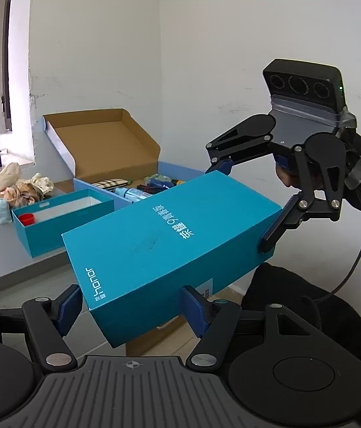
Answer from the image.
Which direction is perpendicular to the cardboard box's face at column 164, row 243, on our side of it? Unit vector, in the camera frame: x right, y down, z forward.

(-0.05, -0.78, -0.63)

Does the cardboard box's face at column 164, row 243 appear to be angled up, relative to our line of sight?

yep

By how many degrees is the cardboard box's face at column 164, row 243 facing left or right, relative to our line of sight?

7 degrees left

